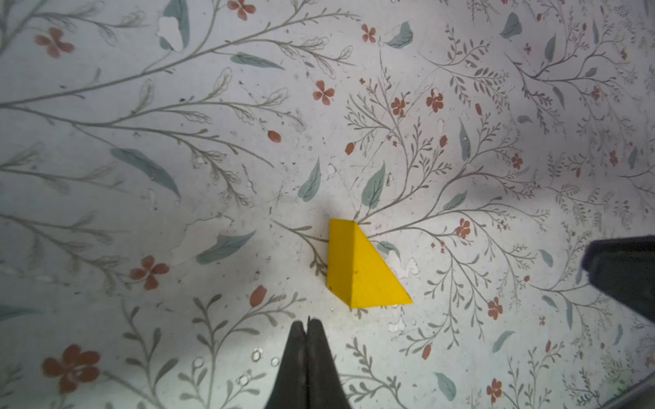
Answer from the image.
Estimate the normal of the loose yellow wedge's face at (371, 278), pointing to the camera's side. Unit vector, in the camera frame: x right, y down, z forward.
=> (0.40, -0.02, -0.92)
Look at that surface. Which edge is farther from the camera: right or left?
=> Right
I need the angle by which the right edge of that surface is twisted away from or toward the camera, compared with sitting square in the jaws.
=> 18 degrees away
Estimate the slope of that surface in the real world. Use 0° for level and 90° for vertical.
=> 1 degree
